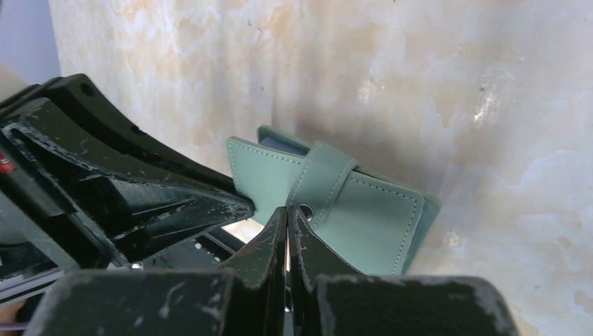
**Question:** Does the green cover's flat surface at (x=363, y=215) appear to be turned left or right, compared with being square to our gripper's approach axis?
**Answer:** left

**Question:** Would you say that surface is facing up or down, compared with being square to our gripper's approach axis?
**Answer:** up

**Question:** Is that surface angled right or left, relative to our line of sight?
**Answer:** left

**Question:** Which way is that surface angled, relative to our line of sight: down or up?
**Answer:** down

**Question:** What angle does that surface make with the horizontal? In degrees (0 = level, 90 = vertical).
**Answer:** 17°

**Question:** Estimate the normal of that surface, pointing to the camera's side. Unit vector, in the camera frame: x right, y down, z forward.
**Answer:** [-0.42, 0.32, -0.85]

